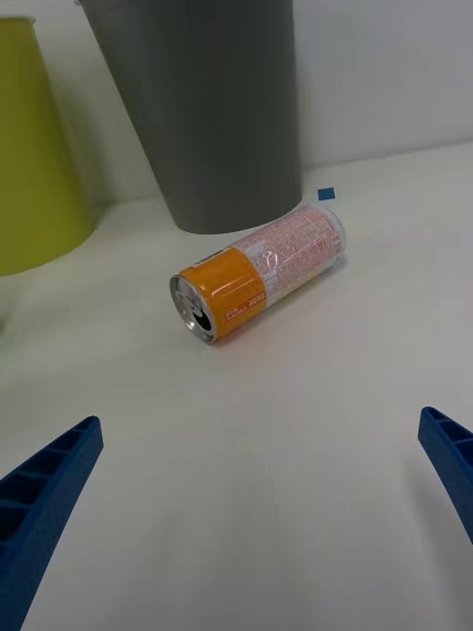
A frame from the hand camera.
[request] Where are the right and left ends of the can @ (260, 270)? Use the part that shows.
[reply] (339, 221) and (182, 319)
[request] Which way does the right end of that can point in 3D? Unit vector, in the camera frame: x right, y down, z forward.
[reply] (0.76, -0.51, 0.40)
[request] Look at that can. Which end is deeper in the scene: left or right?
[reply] the right end
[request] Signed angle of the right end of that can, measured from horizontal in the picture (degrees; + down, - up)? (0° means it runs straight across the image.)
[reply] -32
